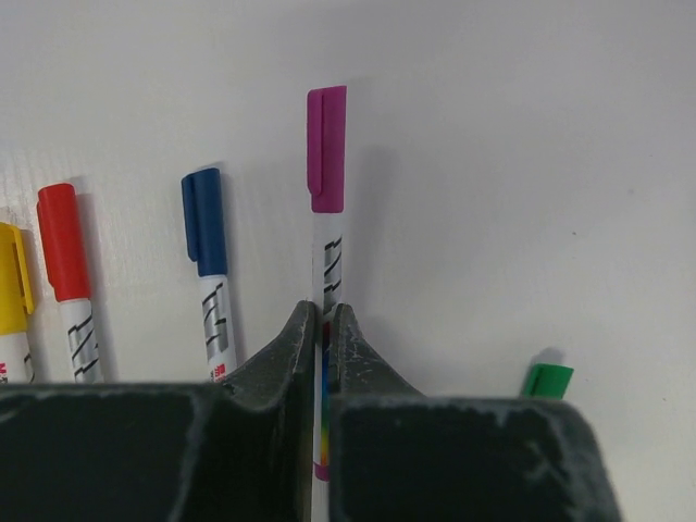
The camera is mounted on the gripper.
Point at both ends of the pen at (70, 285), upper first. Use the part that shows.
(50, 183) and (90, 384)
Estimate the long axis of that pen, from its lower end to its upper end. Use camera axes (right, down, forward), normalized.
[-0.23, -0.97, 0.05]
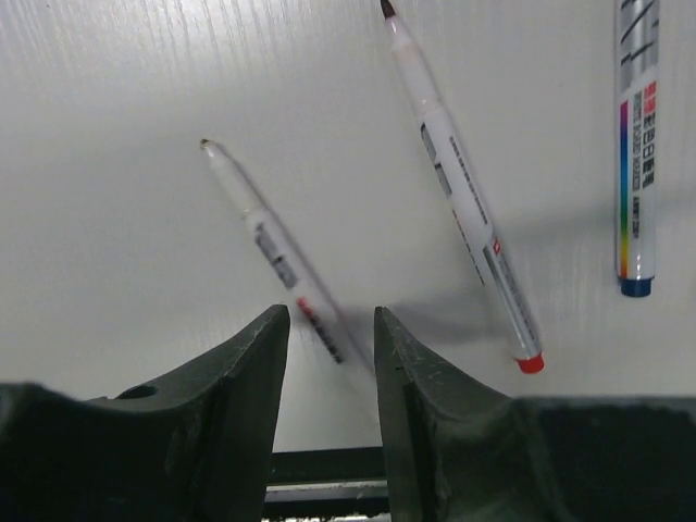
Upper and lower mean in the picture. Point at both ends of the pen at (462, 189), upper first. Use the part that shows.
(381, 0) and (537, 372)
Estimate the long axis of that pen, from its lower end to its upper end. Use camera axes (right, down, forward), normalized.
[-0.44, -0.88, -0.20]
